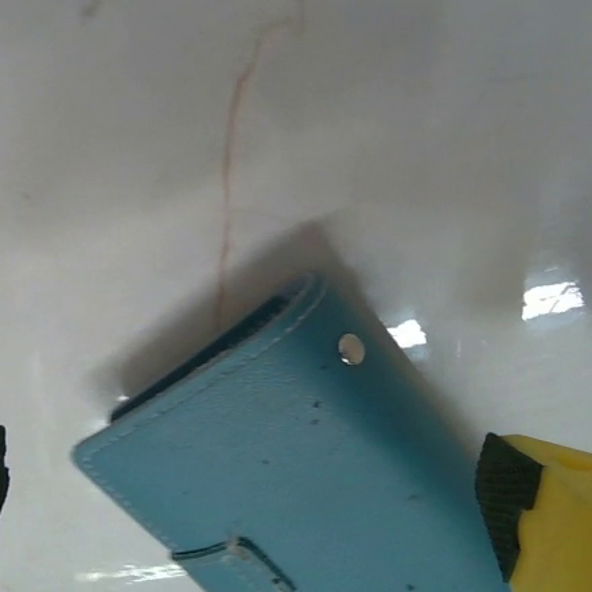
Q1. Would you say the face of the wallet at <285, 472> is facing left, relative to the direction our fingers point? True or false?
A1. true

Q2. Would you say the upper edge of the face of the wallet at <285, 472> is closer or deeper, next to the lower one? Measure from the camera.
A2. closer

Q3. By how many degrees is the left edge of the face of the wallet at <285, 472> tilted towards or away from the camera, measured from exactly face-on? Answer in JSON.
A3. {"direction": "away", "degrees": 8}

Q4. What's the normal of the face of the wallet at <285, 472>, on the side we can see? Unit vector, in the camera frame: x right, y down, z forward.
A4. [-0.07, 0.44, -0.90]

